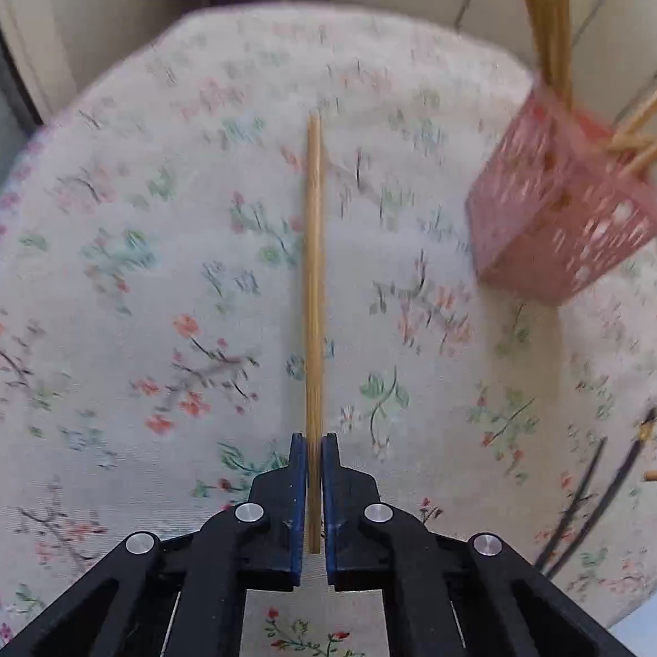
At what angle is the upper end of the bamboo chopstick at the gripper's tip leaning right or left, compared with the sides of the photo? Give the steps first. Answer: Ends: upper column 314, row 114; lower column 314, row 553
Result: 0 deg.
